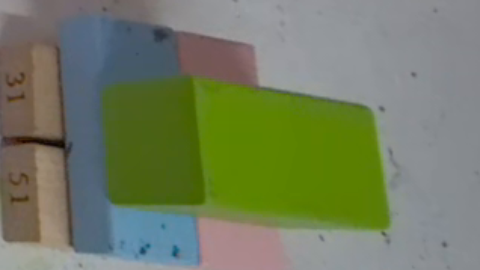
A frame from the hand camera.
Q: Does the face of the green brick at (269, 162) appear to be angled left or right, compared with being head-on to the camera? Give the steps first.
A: Normal (right, down, forward): x=0.77, y=-0.11, z=-0.63
Result: right
